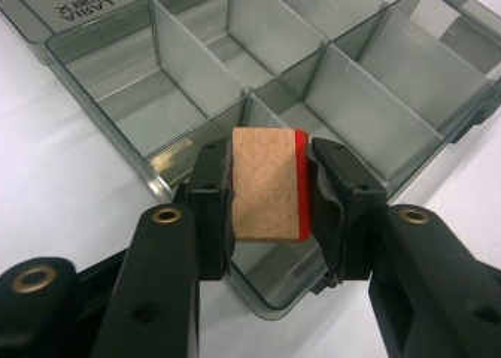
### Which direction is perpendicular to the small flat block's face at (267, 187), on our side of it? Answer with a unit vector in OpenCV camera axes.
(0.03, -0.28, -0.96)

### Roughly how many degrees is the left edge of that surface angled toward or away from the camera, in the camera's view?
5 degrees toward

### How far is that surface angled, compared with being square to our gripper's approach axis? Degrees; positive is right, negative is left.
2

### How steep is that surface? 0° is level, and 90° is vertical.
11 degrees

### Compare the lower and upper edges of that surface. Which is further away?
Upper

